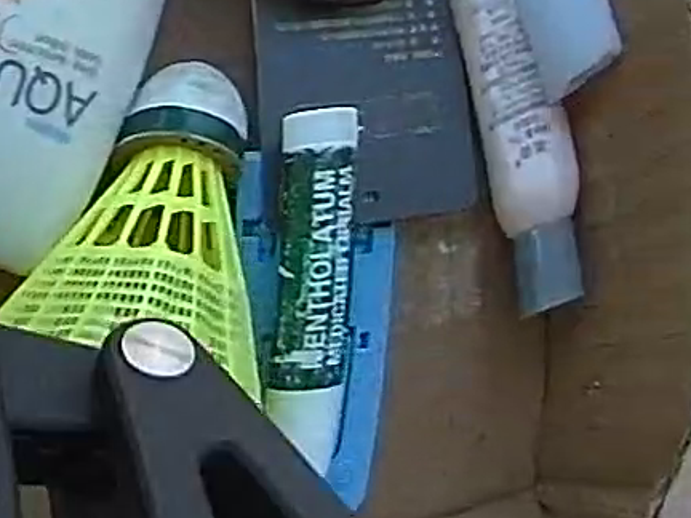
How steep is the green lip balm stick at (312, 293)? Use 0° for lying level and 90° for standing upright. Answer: 4 degrees
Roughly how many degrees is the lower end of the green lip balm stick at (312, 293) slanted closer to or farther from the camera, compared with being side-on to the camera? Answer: Farther by 3 degrees
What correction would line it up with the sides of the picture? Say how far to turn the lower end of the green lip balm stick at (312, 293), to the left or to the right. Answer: Turn it right by 4 degrees
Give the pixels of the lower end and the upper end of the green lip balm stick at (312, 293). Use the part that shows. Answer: (290, 477) and (316, 107)
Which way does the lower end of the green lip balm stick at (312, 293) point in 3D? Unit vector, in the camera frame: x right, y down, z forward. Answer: [0.03, 1.00, 0.02]
